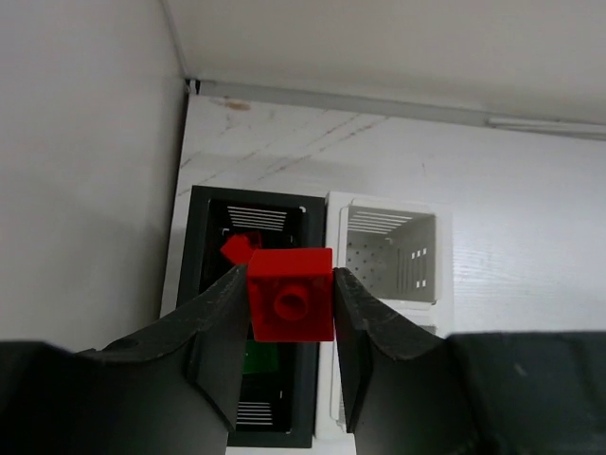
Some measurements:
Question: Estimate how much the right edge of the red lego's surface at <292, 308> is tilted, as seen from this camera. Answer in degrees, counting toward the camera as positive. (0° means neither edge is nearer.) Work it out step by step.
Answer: Normal (right, down, forward): [-0.06, 0.34, -0.94]
Result: 6

